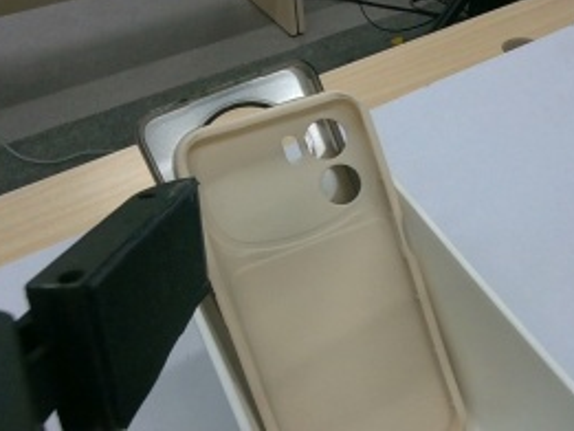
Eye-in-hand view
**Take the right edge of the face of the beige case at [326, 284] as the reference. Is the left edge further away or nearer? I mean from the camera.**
nearer

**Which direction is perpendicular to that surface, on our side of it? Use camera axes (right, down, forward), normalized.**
[0.13, 0.01, -0.99]

